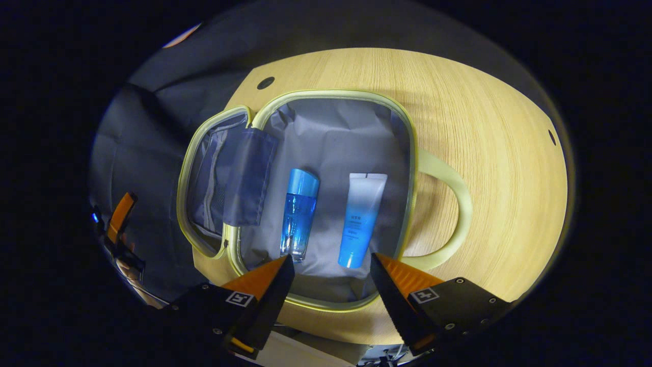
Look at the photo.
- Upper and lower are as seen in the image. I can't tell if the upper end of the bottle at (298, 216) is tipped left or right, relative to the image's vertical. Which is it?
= right
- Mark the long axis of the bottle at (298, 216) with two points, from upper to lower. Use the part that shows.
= (307, 170) and (291, 262)
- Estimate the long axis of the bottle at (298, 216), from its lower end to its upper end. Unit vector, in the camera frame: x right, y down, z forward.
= x=0.17, y=-0.98, z=0.06
